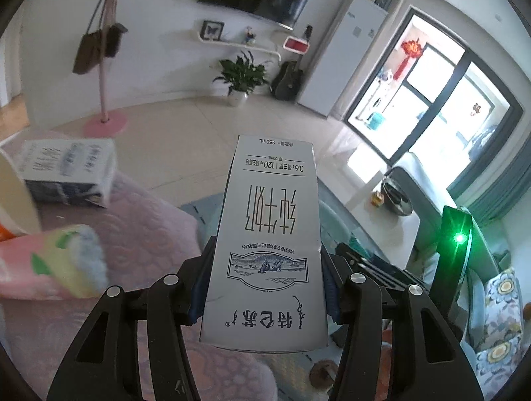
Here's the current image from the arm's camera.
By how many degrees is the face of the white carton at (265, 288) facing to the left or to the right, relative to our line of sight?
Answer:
To the right by 3 degrees
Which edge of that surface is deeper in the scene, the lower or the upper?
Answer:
The upper edge
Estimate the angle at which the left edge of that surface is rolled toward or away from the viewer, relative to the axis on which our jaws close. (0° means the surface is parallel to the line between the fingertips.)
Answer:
Toward the viewer by 2 degrees
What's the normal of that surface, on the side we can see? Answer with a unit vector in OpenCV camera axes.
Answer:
(0.05, -0.61, -0.79)
